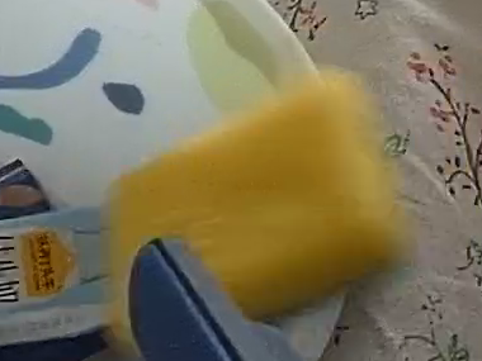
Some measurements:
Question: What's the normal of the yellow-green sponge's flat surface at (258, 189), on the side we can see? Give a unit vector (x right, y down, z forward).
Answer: [-0.31, -0.44, -0.84]

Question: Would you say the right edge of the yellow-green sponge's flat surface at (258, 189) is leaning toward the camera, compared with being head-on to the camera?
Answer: yes

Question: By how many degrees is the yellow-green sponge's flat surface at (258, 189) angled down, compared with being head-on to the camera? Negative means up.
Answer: -27

